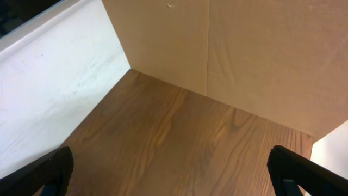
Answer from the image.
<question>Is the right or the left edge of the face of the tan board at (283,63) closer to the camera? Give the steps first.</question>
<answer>Normal (right, down, forward): (-0.50, 0.75, -0.44)
Result: the right edge</answer>
